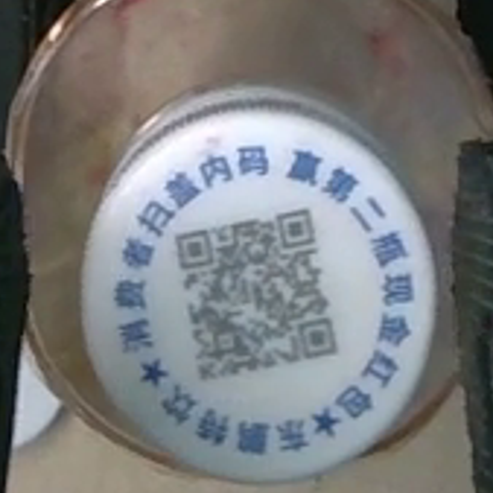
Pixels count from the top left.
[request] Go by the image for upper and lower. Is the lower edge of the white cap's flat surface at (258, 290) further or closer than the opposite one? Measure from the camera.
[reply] further
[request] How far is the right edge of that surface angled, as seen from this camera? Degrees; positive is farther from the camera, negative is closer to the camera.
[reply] 0
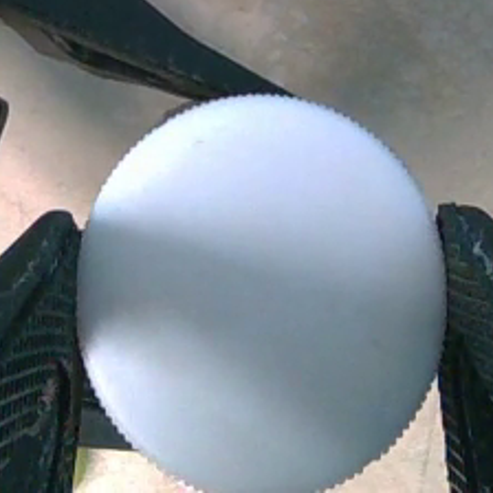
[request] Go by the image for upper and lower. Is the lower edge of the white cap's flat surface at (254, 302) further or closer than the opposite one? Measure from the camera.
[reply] further
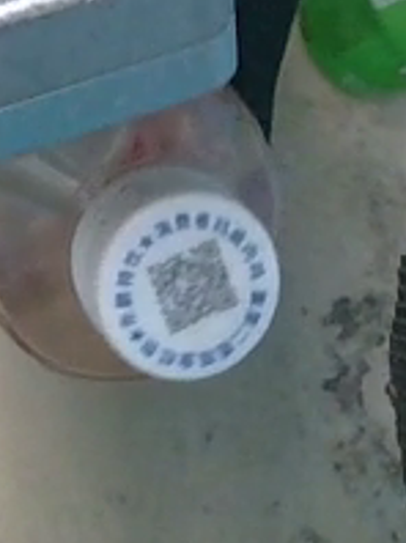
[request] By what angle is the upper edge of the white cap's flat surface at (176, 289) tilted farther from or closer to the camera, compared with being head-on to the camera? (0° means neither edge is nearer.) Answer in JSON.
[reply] {"direction": "closer", "degrees": 18}
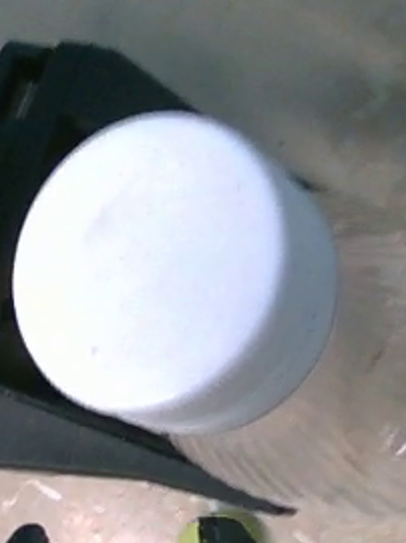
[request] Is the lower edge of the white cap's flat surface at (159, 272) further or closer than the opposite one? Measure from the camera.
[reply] closer
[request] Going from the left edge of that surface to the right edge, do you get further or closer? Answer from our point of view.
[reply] closer
